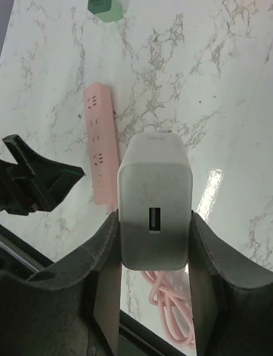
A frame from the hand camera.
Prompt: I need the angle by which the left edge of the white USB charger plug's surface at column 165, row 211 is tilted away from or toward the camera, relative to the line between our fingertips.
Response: 0 deg.

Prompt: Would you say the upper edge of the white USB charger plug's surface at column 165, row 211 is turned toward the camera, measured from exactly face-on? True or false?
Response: True.

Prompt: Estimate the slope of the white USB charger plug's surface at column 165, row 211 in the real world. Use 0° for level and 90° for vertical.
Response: 37 deg.

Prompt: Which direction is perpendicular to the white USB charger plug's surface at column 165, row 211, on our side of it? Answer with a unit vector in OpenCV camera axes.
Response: (-0.07, 0.39, -0.92)

